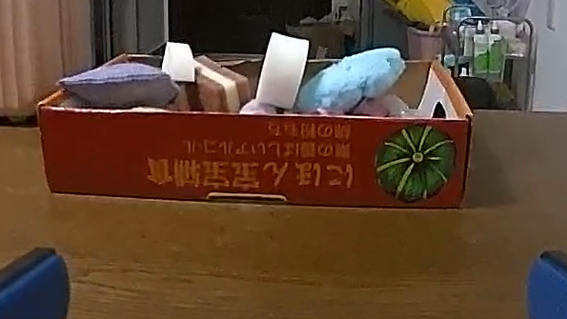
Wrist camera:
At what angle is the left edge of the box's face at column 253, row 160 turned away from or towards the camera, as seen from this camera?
8° away from the camera

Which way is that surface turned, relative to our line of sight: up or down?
down

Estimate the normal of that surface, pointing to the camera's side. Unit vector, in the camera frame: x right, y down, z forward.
[-0.09, 0.36, -0.93]

